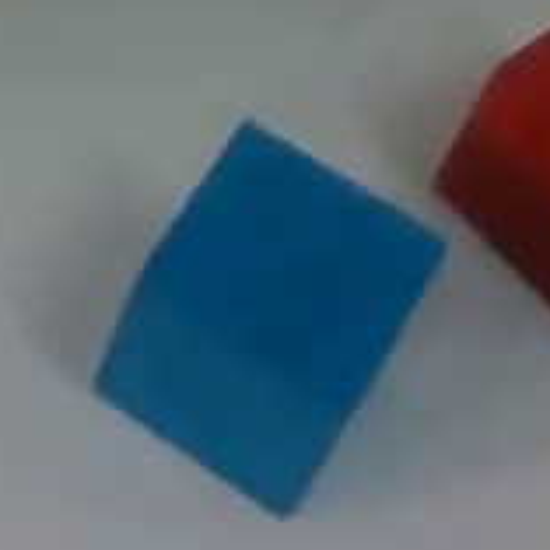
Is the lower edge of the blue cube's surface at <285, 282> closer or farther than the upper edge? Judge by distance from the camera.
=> Closer
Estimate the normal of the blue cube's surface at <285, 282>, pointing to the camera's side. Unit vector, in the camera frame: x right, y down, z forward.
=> [0.23, -0.49, -0.84]
